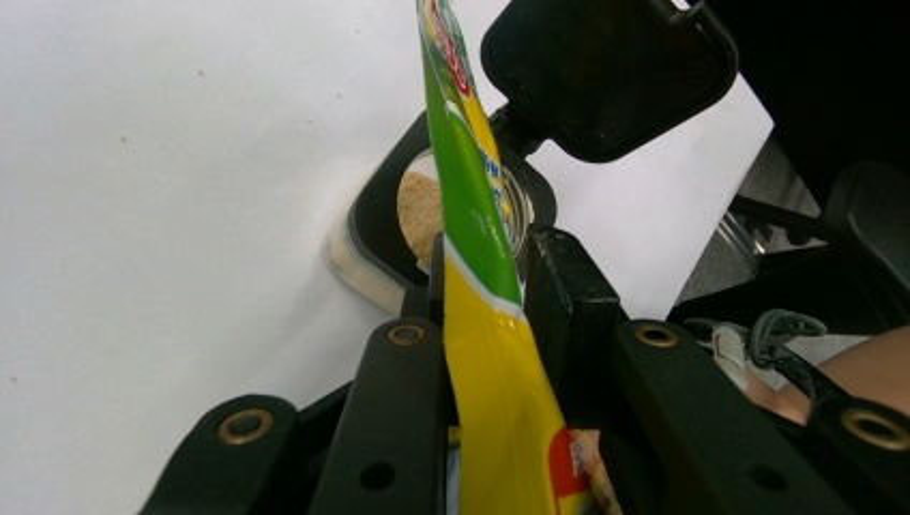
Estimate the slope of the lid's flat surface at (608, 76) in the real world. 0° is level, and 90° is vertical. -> 79 degrees
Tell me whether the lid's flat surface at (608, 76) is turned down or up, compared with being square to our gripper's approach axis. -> Down
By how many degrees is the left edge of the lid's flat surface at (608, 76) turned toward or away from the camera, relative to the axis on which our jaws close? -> Away from the camera by 27 degrees
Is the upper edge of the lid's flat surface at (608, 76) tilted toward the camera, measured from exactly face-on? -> Yes
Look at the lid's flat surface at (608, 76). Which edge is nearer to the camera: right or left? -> The right edge
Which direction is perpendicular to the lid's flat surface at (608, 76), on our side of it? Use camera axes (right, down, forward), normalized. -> [-0.45, 0.73, -0.51]
